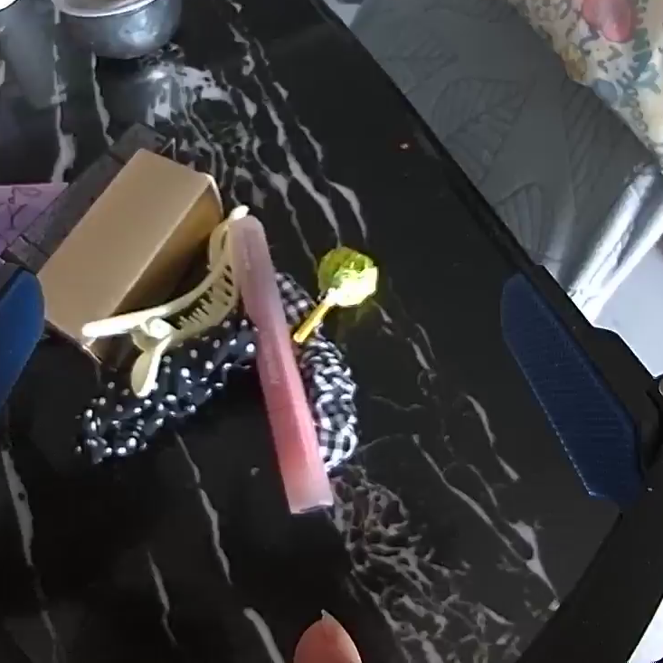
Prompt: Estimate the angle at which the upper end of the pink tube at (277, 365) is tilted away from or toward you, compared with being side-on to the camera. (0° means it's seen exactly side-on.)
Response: Away by 24 degrees.

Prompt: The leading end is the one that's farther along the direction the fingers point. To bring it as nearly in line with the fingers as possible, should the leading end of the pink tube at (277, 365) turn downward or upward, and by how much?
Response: Turn it down by 25 degrees.

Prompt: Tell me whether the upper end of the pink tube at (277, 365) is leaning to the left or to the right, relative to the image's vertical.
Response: Left.

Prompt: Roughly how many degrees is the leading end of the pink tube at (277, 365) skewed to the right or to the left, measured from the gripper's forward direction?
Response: Left by 12 degrees.

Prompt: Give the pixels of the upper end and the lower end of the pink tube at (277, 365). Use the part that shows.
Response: (245, 216) and (313, 511)

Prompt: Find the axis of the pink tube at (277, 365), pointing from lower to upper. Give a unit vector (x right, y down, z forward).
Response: [-0.26, -0.87, 0.41]

